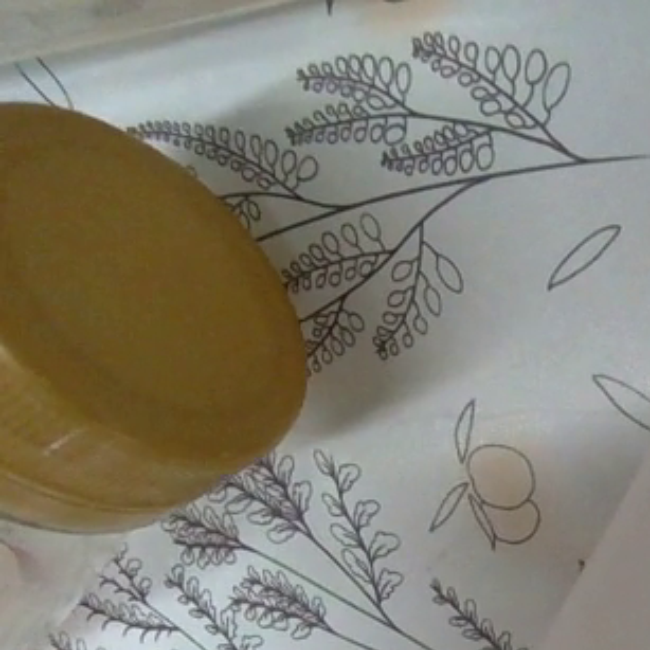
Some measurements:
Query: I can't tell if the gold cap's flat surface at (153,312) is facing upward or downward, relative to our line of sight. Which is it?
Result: Up
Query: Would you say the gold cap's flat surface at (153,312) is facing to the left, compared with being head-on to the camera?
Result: No
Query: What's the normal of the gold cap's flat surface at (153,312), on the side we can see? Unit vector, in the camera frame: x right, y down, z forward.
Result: [0.73, -0.39, -0.57]
